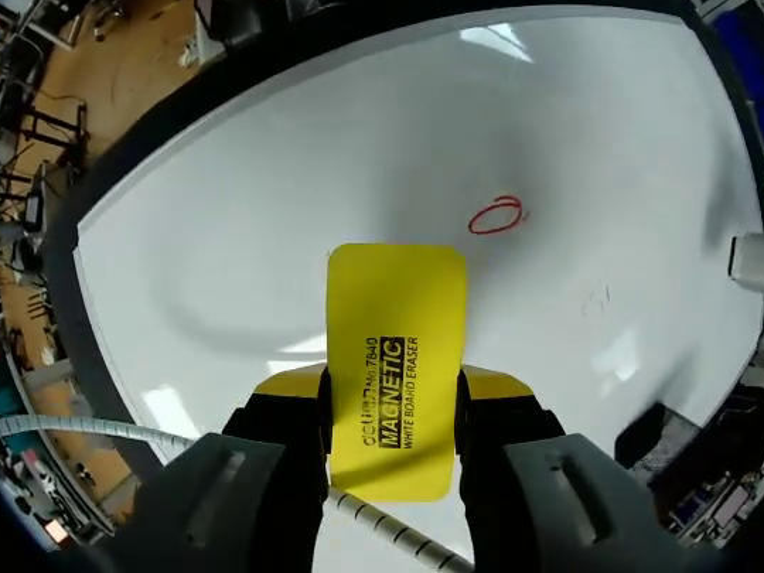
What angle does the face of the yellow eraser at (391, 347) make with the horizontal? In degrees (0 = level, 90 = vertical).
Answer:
11 degrees.
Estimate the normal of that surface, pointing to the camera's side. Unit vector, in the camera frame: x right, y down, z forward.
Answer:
(-0.02, -0.04, -1.00)
